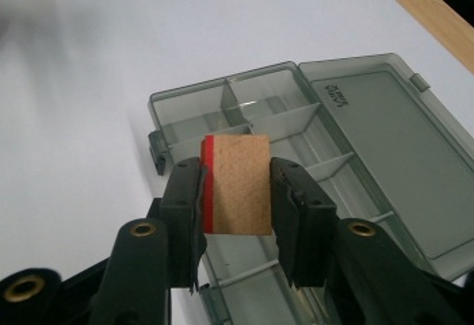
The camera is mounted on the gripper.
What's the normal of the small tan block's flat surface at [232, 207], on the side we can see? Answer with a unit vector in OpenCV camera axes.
(0.14, 0.09, -0.99)
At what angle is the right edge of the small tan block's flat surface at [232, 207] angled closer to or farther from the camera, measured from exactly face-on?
farther by 7°
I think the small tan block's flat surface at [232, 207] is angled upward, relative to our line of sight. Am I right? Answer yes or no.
no
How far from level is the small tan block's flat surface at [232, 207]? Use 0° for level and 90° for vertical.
33°
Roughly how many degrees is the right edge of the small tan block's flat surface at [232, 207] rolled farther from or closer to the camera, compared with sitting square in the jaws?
farther by 3°
